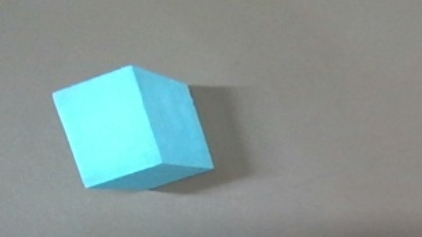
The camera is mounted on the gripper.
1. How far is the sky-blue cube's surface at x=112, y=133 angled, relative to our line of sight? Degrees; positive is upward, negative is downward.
3
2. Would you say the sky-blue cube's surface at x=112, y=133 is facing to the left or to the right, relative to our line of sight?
To the left
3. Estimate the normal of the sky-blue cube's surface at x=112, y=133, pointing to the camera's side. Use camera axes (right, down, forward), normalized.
x=-0.51, y=-0.09, z=-0.86
